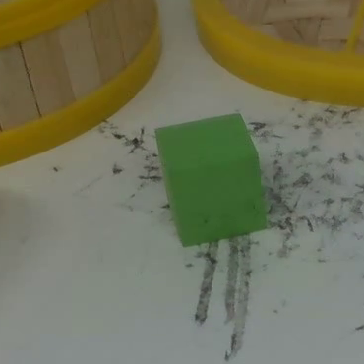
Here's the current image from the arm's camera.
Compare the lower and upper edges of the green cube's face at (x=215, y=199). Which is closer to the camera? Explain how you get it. Normal (right, down, forward): x=0.09, y=0.45, z=-0.89
Result: the upper edge
